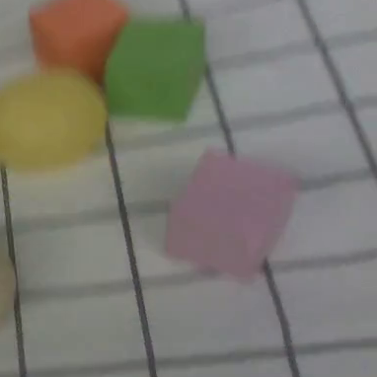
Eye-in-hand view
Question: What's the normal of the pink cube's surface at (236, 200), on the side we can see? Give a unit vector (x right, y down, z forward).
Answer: (-0.05, -0.63, -0.78)

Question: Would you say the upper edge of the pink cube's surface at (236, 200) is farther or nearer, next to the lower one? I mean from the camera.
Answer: Farther

